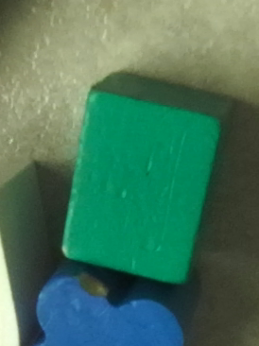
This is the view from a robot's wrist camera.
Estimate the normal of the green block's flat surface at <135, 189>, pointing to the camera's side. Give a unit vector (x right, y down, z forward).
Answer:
(-0.19, 0.18, -0.96)
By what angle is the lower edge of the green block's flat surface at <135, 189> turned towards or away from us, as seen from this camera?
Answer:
11° away from us
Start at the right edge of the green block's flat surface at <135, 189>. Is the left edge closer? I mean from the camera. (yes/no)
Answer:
no
